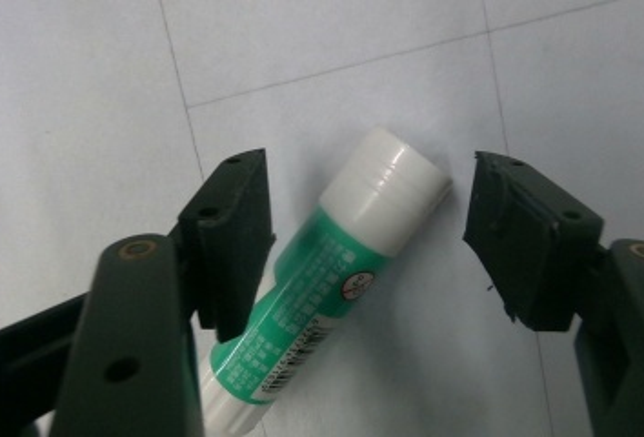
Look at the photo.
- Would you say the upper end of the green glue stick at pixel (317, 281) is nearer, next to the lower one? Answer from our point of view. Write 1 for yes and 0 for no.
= 1
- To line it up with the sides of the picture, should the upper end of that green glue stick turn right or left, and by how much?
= Turn it 36° left.
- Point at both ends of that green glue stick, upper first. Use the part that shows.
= (412, 149) and (209, 431)
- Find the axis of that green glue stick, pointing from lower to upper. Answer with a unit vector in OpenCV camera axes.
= [0.56, -0.80, -0.21]
